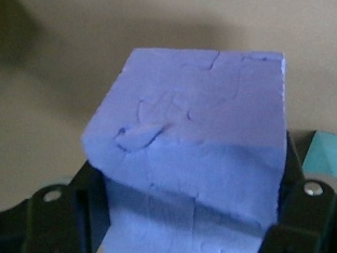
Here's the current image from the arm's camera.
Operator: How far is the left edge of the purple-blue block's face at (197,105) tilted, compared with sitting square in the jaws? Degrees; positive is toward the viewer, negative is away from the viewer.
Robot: 0
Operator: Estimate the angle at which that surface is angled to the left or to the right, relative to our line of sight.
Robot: Left by 3 degrees.
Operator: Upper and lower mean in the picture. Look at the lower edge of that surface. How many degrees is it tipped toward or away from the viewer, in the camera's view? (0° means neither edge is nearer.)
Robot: Toward by 57 degrees.
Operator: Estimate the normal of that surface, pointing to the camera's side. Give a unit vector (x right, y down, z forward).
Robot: [-0.06, -0.81, -0.58]
